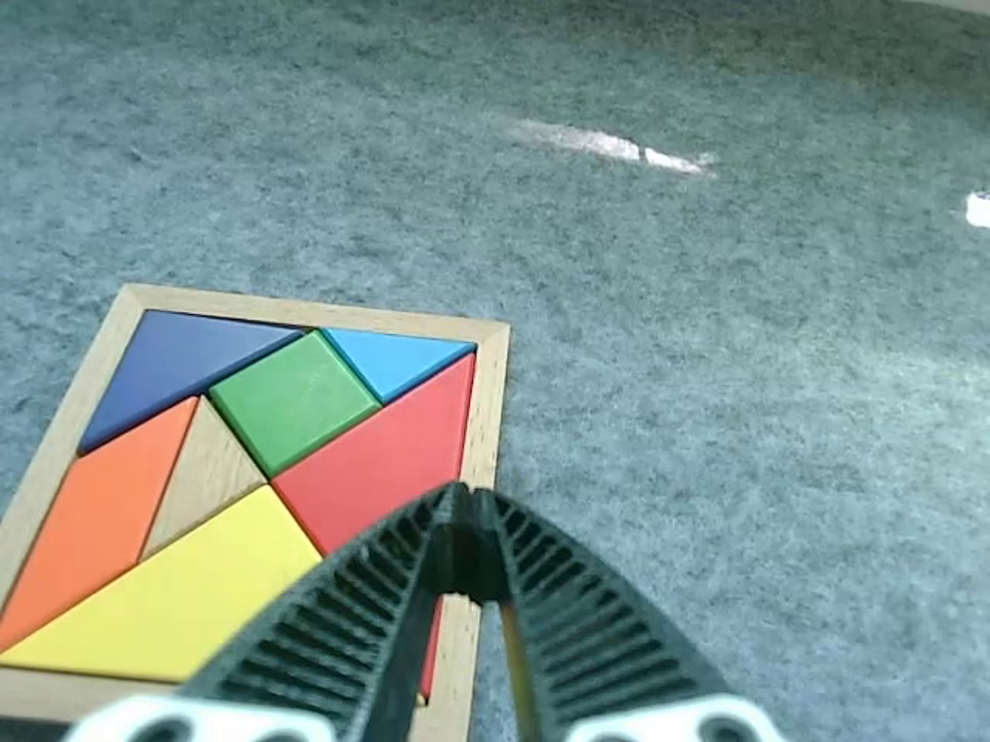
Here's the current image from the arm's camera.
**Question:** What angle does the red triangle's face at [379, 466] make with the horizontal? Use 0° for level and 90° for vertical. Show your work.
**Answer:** Normal (right, down, forward): [0.06, -0.56, -0.83]
Up: [0.04, -0.56, -0.82]
Result: 1 degree

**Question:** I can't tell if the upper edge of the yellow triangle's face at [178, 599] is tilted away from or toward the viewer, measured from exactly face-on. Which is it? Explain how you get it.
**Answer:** Normal (right, down, forward): [0.06, -0.57, -0.82]
Result: Away

